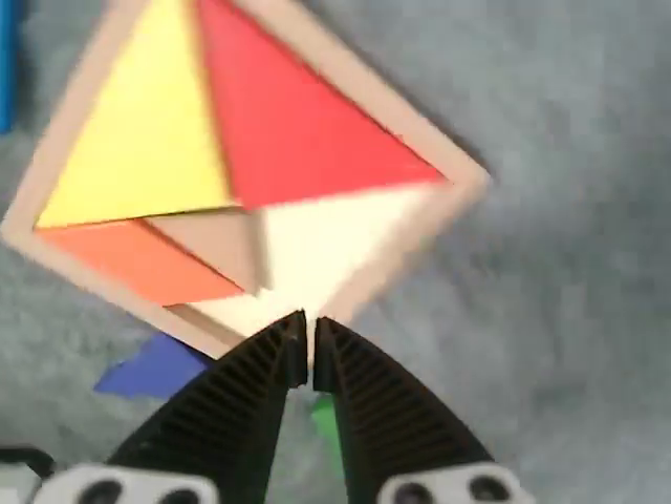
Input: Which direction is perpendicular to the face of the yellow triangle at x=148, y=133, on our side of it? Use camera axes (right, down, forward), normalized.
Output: (-0.05, 0.42, -0.91)
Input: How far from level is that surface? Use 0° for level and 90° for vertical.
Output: 3 degrees
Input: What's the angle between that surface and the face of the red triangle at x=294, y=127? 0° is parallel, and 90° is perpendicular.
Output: 5 degrees
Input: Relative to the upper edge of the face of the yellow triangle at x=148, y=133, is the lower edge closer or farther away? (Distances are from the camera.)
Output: Farther away
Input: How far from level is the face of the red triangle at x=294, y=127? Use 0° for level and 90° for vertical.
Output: 2 degrees
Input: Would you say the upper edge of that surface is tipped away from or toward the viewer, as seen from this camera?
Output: Toward
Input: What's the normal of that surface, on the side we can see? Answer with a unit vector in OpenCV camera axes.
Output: (0.03, 0.46, -0.89)
